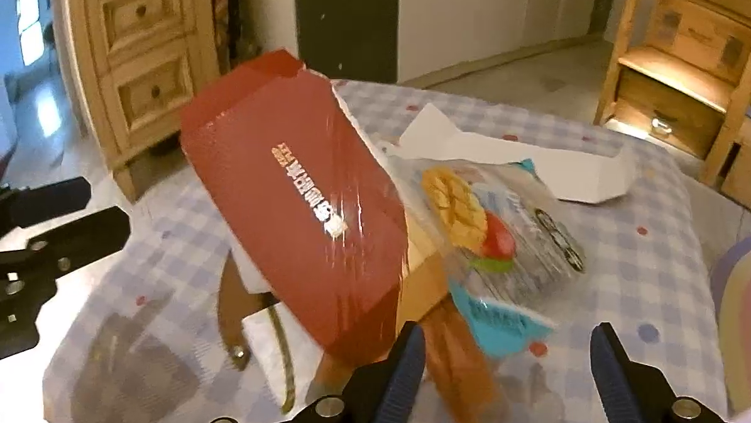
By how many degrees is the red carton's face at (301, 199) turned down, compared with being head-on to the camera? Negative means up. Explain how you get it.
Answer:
Normal (right, down, forward): x=0.03, y=-0.26, z=-0.97
Result: -17
